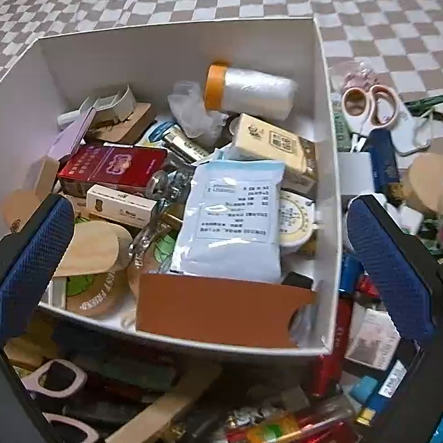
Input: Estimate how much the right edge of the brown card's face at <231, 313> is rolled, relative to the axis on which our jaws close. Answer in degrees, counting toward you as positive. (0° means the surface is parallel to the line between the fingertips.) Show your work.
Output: Normal (right, down, forward): x=-0.07, y=-0.21, z=-0.98
Line between the fingertips: x=1.00, y=0.00, z=0.03
Result: 5
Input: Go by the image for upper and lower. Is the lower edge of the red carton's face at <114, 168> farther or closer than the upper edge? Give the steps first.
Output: Normal (right, down, forward): x=-0.02, y=-0.69, z=-0.73
Result: Closer
